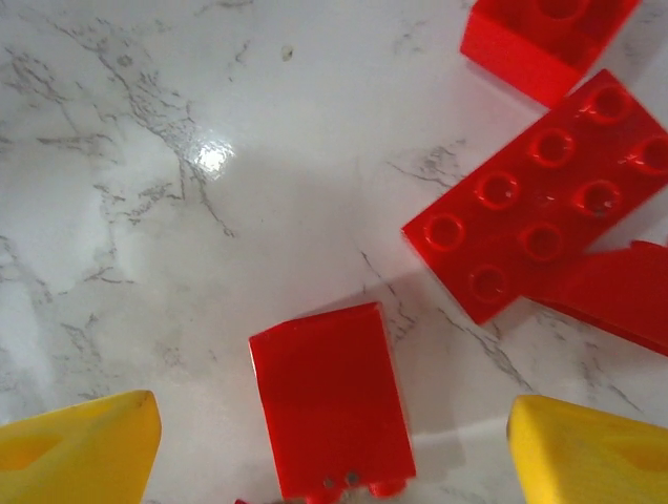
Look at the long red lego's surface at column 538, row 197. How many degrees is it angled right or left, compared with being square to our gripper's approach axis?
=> Left by 10°
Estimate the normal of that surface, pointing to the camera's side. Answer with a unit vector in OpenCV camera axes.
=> (-0.16, -0.06, -0.99)
